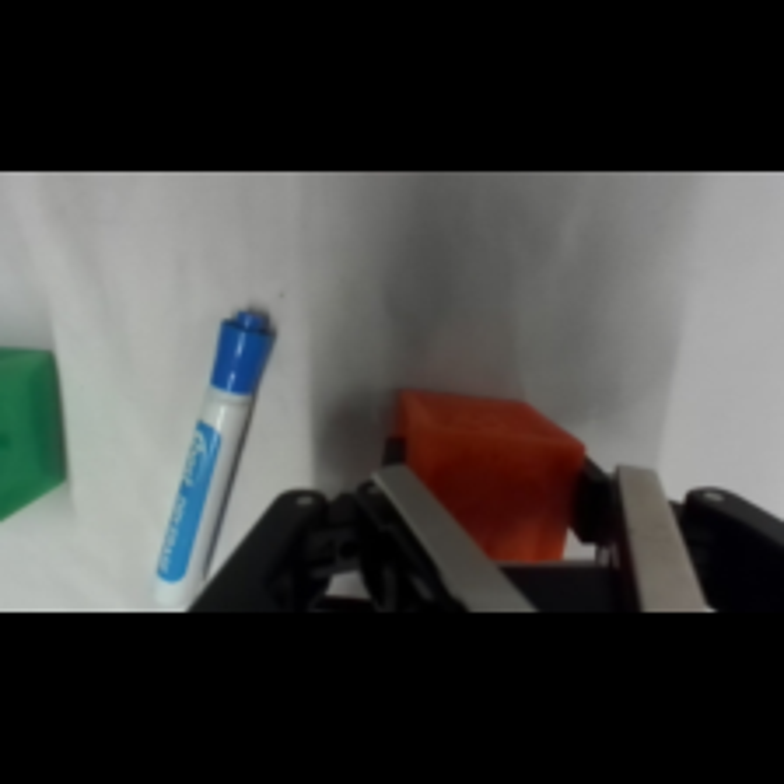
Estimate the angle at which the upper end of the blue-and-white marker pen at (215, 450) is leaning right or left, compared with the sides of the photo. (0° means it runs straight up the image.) 16° right
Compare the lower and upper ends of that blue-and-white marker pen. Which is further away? the lower end
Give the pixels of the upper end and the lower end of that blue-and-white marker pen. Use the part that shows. (255, 314) and (170, 607)
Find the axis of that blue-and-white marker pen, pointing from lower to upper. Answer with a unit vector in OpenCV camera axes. x=0.33, y=-0.93, z=-0.16
